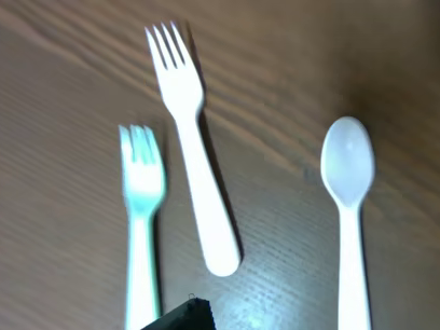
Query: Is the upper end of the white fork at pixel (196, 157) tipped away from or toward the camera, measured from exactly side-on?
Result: Away from the camera
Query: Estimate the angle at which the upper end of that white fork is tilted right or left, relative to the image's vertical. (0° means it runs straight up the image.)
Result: Left by 15 deg
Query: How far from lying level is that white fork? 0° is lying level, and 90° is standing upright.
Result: 1 deg
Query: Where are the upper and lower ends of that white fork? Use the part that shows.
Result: (161, 23) and (227, 275)
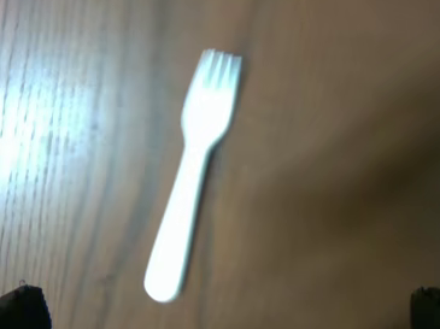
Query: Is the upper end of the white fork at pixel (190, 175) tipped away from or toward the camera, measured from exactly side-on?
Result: Toward the camera
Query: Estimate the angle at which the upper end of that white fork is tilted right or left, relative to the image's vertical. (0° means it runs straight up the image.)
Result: Right by 14 deg
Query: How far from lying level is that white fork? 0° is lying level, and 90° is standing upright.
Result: 1 deg
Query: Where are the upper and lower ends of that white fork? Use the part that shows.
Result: (222, 52) and (158, 301)
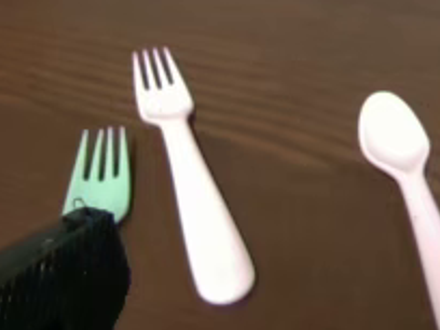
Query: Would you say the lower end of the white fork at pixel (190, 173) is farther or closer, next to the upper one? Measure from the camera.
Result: Closer
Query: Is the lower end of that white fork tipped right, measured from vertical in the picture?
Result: Yep
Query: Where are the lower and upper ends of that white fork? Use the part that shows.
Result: (234, 302) and (148, 49)
